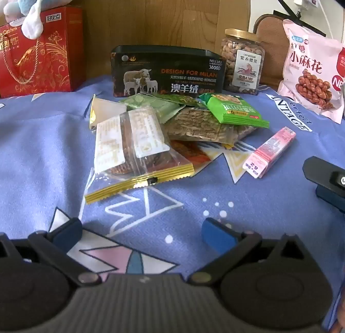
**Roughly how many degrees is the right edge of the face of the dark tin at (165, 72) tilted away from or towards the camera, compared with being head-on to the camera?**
away from the camera by 7 degrees

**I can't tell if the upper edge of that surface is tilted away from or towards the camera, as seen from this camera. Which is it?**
towards the camera

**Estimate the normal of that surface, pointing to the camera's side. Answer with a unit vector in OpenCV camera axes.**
(0.14, 0.66, -0.74)

